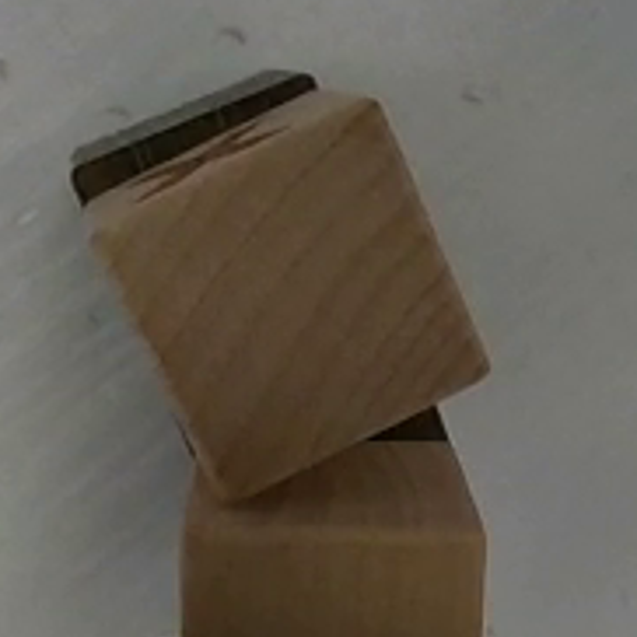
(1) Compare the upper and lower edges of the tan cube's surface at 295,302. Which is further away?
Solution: lower
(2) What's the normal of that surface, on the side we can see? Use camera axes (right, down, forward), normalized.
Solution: (0.12, 0.19, -0.98)
